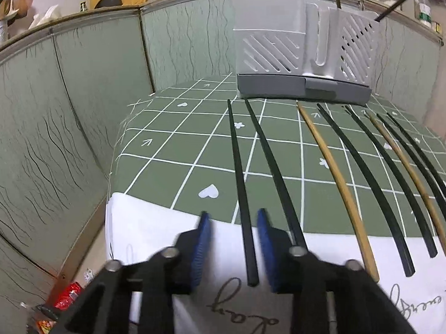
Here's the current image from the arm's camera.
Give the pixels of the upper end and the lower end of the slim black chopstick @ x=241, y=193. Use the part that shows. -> x=228, y=99 and x=254, y=286
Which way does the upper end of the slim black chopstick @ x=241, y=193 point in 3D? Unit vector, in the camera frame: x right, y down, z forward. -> [-0.04, -0.67, 0.74]
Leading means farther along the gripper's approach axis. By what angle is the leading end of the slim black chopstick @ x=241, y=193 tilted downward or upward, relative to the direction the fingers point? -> Upward by 28°
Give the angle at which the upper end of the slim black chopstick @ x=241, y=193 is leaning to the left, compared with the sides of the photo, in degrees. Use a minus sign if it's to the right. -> 8
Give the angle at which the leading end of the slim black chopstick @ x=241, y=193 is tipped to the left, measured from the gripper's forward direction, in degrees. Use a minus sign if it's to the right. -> 4
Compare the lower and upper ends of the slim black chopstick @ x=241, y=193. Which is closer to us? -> The lower end
